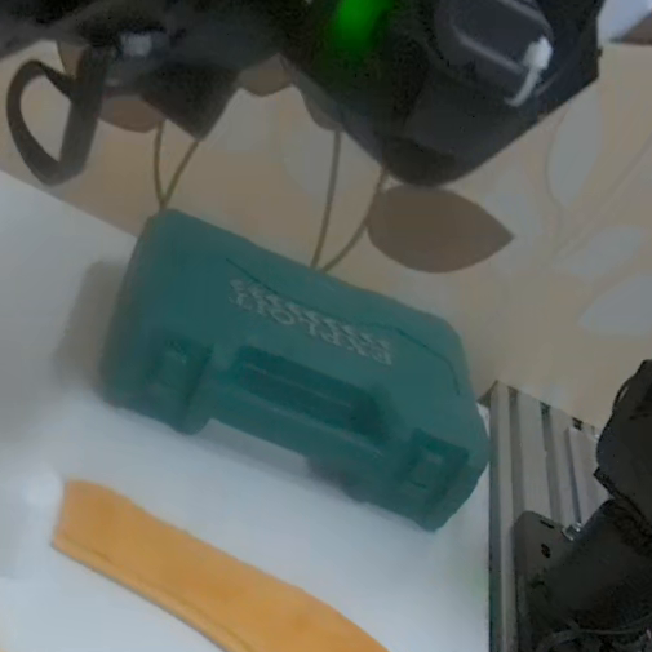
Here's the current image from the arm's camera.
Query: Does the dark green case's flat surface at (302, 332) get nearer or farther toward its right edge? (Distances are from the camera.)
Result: Farther.
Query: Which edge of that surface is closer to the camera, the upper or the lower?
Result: Lower.
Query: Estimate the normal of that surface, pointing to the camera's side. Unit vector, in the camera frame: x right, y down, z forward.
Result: (0.43, -0.84, -0.34)
